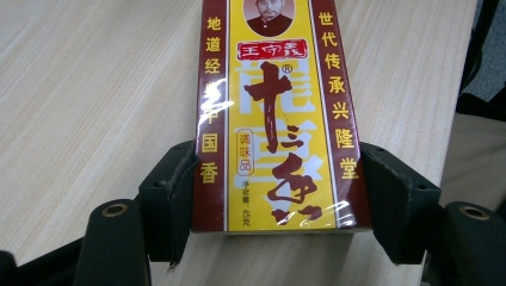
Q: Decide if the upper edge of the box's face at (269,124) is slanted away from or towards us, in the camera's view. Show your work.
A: Normal (right, down, forward): (-0.03, -0.35, -0.94)
Result: Away.
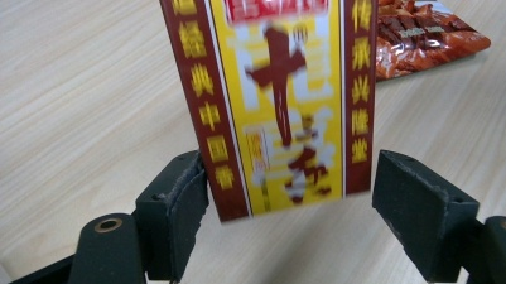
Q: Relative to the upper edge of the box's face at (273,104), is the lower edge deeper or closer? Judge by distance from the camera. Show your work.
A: Normal (right, down, forward): (0.03, 0.33, -0.94)
Result: Deeper.
